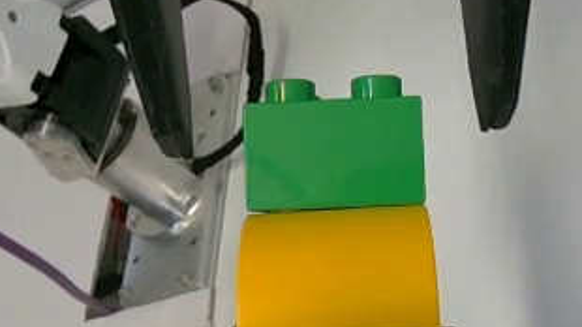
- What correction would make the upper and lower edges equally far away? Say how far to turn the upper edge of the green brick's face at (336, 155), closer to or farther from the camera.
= turn it 6° closer to the camera
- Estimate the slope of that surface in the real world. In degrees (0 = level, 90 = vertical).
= 41°
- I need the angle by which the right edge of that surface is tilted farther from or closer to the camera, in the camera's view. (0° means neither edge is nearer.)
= 3° closer
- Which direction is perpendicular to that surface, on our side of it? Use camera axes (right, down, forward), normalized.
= (-0.12, -0.09, -0.99)
